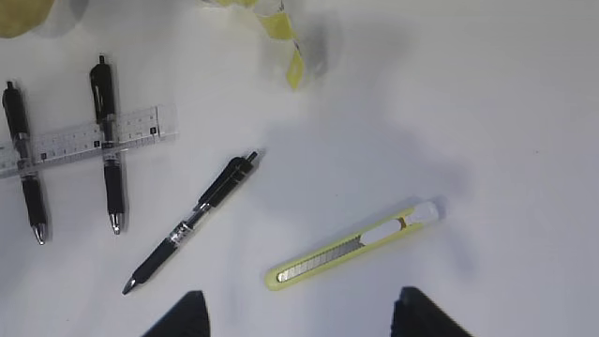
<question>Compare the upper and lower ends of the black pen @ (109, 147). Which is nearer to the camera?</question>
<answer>lower</answer>
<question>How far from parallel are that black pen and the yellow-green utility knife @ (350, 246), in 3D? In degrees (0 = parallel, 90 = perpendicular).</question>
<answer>77 degrees</answer>
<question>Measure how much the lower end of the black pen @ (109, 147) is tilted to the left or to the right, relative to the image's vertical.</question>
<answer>7 degrees right</answer>
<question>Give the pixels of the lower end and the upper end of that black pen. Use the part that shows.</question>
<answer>(119, 234) and (98, 55)</answer>
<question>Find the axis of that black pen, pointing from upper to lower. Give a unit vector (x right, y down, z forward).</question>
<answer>(0.17, 0.96, -0.22)</answer>
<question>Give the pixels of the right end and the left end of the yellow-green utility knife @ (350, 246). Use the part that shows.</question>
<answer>(437, 208) and (265, 283)</answer>
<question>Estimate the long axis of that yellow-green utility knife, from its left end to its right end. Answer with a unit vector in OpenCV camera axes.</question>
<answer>(0.87, -0.44, -0.24)</answer>
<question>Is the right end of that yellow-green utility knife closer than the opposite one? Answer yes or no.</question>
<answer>yes</answer>
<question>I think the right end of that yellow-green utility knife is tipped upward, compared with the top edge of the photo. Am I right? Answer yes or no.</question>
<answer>yes</answer>
